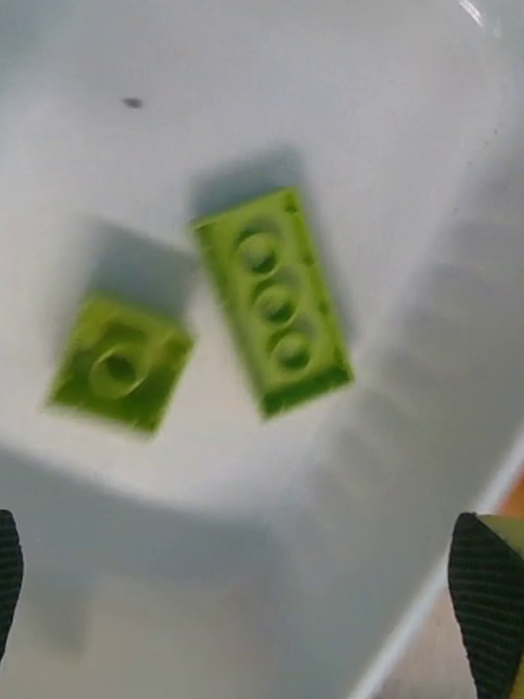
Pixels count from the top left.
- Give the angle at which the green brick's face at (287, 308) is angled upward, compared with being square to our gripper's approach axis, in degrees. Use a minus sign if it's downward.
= 12
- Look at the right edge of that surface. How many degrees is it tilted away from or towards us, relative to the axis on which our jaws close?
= away by 7°
